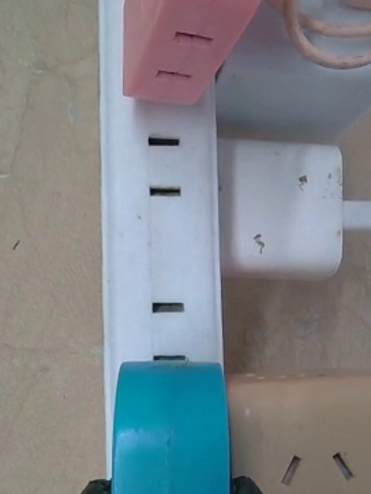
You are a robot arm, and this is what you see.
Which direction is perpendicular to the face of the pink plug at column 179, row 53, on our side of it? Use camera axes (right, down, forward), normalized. (-0.04, 0.95, -0.31)
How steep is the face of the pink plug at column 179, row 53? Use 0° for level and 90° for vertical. 85 deg
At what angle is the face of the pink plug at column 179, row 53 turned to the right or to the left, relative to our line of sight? left by 4 deg
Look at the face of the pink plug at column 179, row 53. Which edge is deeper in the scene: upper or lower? lower
